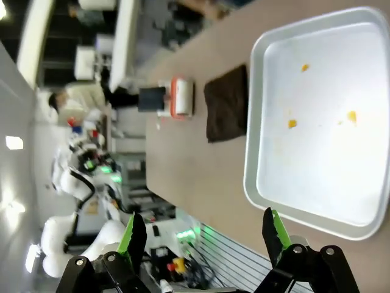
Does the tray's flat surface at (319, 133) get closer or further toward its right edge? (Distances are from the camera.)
Closer.
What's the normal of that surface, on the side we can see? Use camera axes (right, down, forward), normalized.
[-0.86, -0.01, -0.51]
